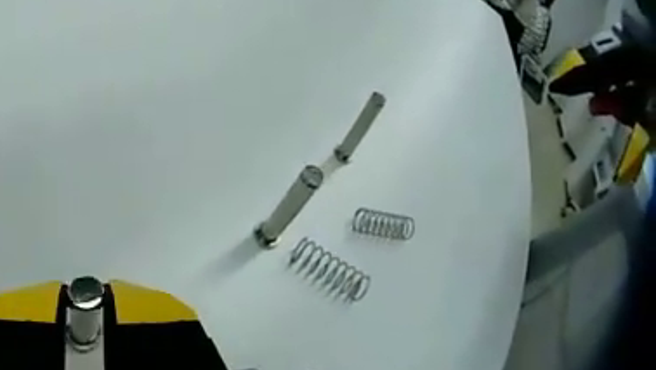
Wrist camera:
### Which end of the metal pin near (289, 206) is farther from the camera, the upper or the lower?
The lower end.

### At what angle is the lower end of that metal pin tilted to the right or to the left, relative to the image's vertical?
38° to the left.

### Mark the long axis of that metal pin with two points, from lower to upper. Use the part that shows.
(259, 244) and (318, 167)

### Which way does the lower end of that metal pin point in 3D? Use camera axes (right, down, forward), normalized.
[-0.48, 0.58, 0.65]

